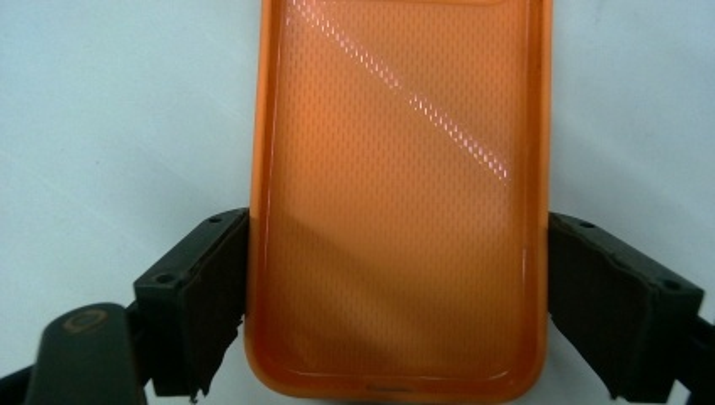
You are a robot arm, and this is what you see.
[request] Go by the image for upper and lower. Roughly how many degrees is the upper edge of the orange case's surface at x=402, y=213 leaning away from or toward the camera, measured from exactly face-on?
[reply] 0°
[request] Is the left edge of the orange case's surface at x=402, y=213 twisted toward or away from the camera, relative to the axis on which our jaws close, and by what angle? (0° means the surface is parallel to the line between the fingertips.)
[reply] away from the camera by 2°
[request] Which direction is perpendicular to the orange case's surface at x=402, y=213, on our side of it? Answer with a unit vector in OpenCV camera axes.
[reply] (-0.03, -0.03, -1.00)
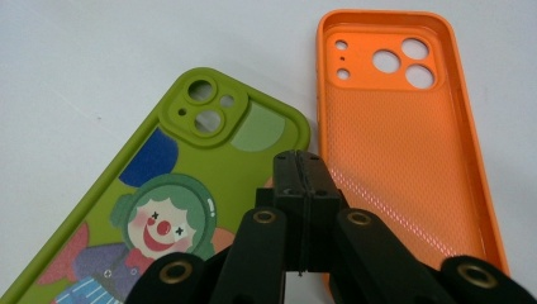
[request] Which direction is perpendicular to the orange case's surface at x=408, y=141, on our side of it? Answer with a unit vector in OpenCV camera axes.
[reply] (-0.03, -0.34, -0.94)
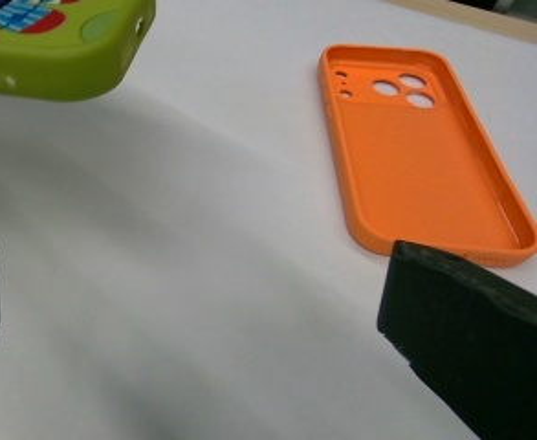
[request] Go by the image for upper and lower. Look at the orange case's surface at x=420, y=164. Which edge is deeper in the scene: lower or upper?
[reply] the upper edge
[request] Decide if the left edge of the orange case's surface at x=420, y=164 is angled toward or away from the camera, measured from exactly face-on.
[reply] toward the camera
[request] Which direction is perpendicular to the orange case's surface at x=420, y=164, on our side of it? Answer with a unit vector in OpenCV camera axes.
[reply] (0.21, -0.61, -0.76)
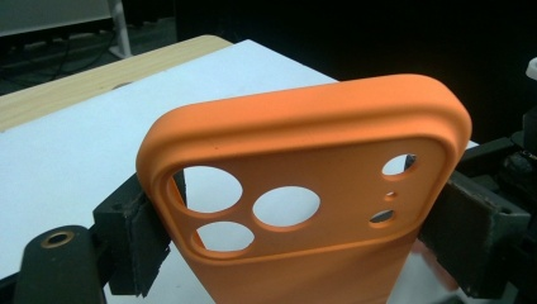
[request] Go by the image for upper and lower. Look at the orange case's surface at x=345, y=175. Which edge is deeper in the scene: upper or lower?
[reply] the lower edge
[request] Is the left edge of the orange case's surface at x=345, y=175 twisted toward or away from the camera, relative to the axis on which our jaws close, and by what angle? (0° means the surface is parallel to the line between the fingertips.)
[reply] toward the camera by 3°
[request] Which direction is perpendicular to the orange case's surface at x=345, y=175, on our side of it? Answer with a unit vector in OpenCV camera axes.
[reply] (0.06, 0.63, -0.78)
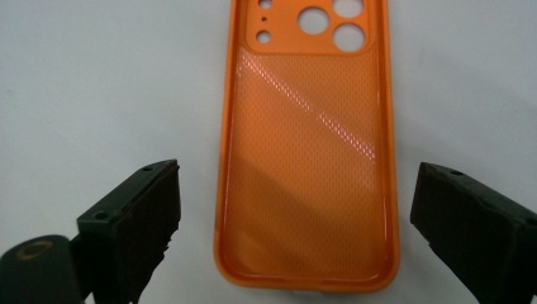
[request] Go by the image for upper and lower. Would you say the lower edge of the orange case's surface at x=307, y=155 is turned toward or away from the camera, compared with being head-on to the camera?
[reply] toward the camera
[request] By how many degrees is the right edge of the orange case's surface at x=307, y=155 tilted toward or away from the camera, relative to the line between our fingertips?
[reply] toward the camera by 4°
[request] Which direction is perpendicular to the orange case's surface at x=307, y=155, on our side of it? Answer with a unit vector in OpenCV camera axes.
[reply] (-0.07, -0.21, -0.98)
